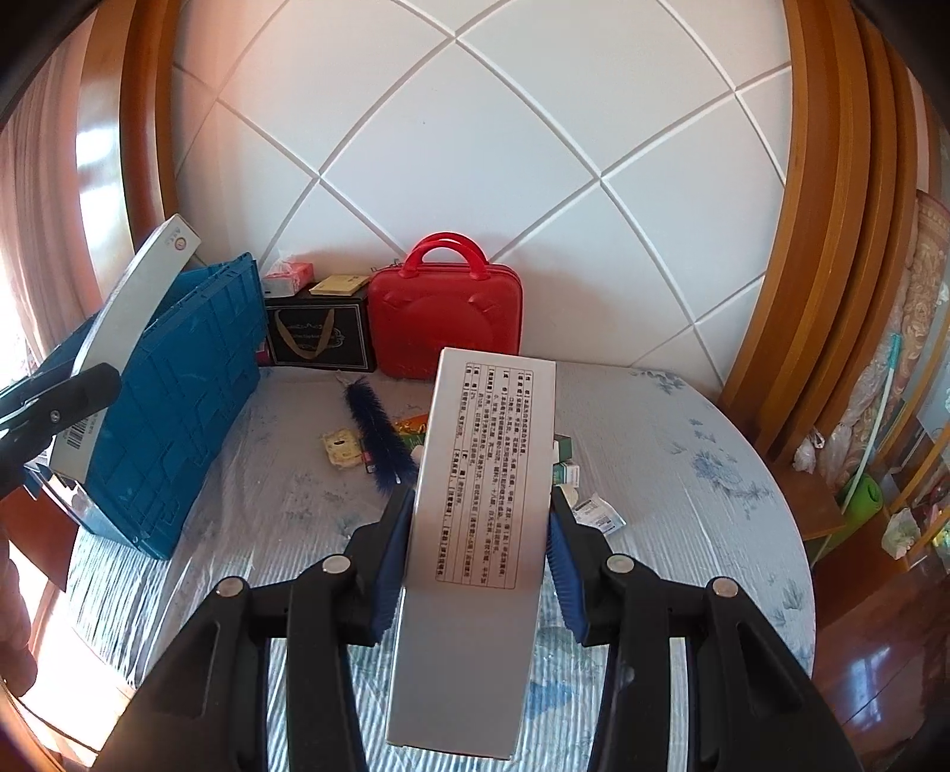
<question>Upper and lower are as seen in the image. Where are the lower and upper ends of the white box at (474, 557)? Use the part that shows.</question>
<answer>(449, 754) and (496, 353)</answer>
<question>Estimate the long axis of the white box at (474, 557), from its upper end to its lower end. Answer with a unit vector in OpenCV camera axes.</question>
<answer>(-0.11, 0.92, -0.38)</answer>
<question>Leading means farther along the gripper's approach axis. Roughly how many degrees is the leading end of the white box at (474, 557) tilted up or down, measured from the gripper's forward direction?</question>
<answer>Up by 55°</answer>
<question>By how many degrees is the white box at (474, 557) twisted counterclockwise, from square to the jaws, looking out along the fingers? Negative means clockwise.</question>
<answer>-8</answer>
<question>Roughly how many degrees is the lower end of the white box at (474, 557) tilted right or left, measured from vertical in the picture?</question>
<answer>Left by 7°</answer>
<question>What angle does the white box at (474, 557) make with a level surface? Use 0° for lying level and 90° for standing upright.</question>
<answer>31°</answer>
